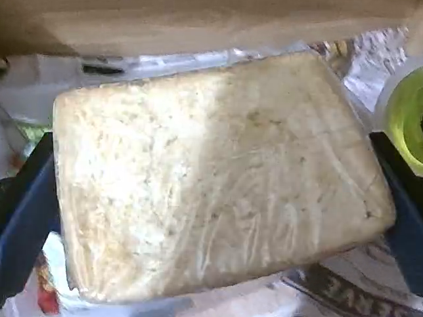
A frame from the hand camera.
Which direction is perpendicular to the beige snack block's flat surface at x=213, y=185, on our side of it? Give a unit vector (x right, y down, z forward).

(0.01, -0.31, -0.95)

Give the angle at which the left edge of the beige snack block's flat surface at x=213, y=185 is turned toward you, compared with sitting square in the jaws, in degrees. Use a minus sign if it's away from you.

1

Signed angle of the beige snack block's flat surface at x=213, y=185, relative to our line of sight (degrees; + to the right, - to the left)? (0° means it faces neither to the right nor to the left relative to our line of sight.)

1

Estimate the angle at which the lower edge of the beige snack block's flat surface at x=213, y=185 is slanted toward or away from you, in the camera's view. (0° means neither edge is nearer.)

15 deg toward

